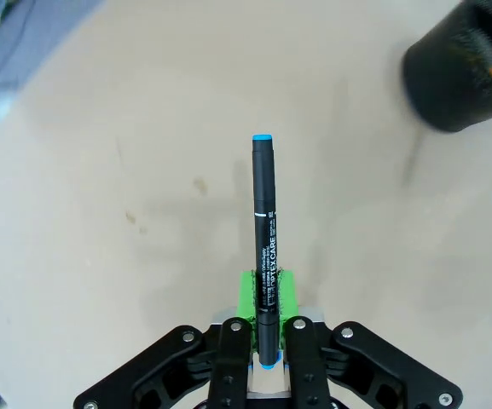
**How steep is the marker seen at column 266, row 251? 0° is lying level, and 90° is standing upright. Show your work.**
Ends: lower column 267, row 368; upper column 265, row 134
Axis, upper to lower (right, down, forward): (0.02, 1.00, 0.10)
Up: (-0.05, 0.05, -1.00)
Result: 3°

